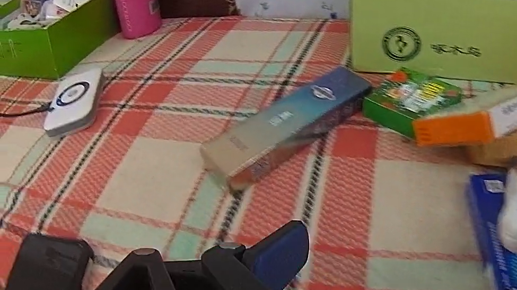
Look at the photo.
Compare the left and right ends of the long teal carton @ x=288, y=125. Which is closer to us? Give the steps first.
Ends: left x=212, y=178; right x=366, y=75
Axis, right to left (right, down, forward): (-0.77, 0.51, -0.37)
Result: the left end
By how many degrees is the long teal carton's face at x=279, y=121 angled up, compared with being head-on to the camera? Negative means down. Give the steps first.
Normal (right, down, forward): (-0.14, -0.72, -0.68)
Result: 50
